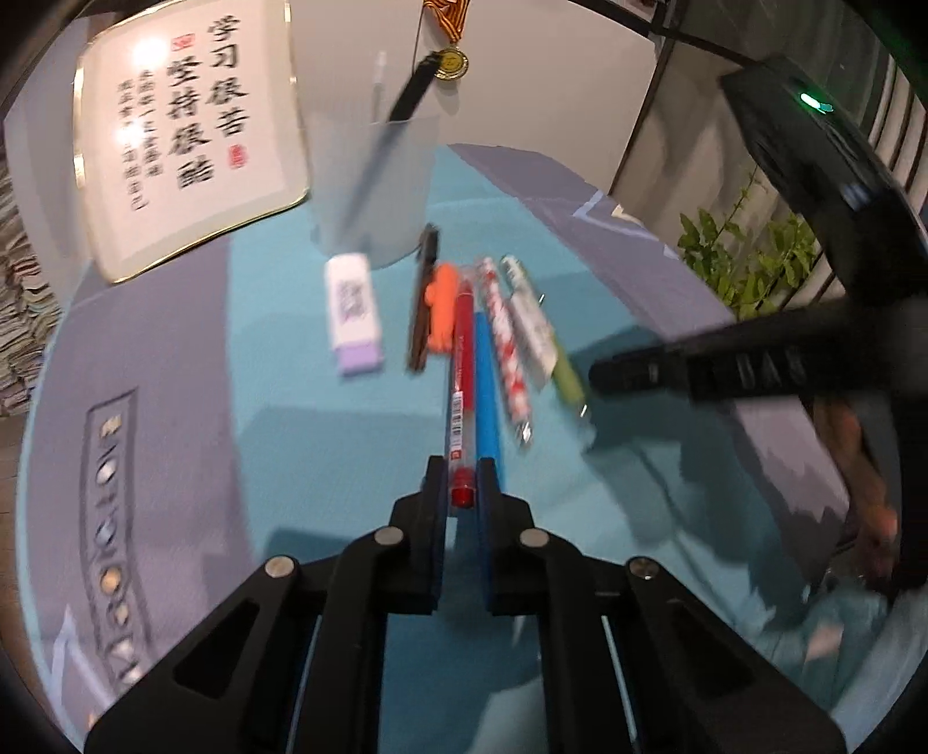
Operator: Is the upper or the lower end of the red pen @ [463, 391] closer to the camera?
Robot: Lower.
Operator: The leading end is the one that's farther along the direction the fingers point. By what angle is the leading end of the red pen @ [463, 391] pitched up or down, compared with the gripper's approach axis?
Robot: Up by 36°.
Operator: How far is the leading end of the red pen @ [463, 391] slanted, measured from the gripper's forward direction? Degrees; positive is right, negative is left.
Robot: 1
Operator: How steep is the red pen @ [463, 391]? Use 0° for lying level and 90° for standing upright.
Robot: 2°.
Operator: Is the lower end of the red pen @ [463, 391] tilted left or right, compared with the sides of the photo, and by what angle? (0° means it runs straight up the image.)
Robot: Left by 1°.
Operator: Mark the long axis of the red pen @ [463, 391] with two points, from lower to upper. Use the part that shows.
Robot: [461, 507] and [464, 274]
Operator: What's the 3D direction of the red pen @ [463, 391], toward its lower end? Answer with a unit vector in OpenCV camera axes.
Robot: (-0.01, 0.77, -0.63)
